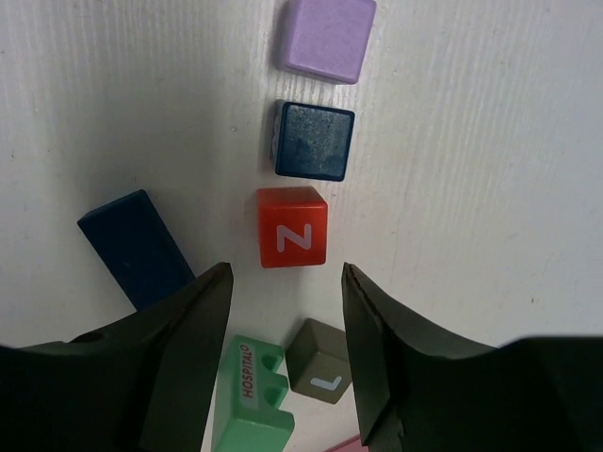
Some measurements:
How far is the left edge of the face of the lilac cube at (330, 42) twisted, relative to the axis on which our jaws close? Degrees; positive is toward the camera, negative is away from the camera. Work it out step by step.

Normal (right, down, forward): [0.17, 0.36, -0.92]
Line between the fingertips: [1.00, 0.01, 0.00]
Result: 10

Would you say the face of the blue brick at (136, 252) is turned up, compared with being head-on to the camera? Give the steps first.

Normal (right, down, forward): [0.18, 0.32, -0.93]
Result: No

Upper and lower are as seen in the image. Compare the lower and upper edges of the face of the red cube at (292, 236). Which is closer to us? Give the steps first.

Normal (right, down, forward): [0.12, 0.32, -0.94]
Result: Upper

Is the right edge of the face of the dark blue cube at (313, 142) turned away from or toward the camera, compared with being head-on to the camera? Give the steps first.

Normal (right, down, forward): [0.16, 0.31, -0.94]
Result: Away

